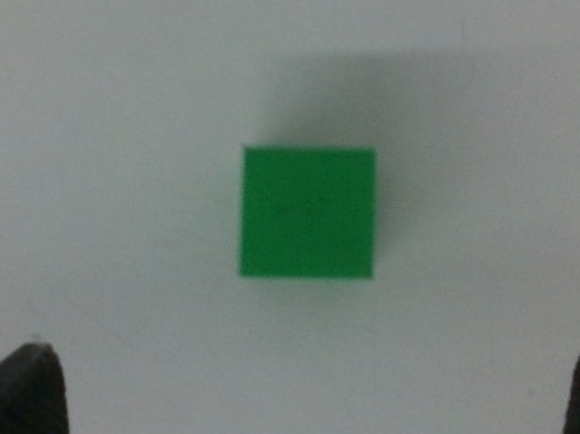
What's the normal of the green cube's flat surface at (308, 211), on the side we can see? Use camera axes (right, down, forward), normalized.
x=0.03, y=-0.01, z=-1.00

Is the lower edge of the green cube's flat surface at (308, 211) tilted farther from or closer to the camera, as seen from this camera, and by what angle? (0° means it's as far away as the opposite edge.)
closer by 1°

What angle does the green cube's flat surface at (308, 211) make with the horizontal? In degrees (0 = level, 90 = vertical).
2°

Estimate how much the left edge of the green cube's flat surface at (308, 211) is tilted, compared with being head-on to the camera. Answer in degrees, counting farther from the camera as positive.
-3

